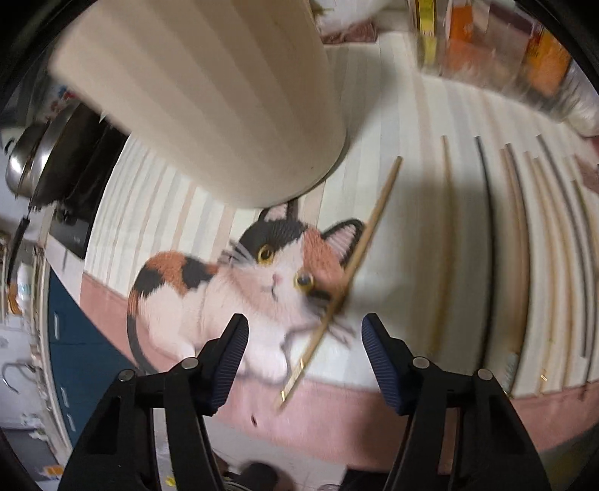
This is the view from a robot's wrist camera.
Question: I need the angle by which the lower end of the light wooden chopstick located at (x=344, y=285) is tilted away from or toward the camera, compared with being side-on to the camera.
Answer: Toward the camera by 2°.

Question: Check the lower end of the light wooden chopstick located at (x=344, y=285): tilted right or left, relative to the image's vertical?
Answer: Left.

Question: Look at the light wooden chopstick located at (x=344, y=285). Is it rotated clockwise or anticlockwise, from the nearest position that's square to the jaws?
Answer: Clockwise.

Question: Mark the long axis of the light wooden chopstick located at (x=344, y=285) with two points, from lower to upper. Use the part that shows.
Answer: (x=277, y=408) and (x=399, y=156)

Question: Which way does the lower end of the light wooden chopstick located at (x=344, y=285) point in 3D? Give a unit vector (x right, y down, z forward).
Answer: (-0.44, 0.89, -0.10)

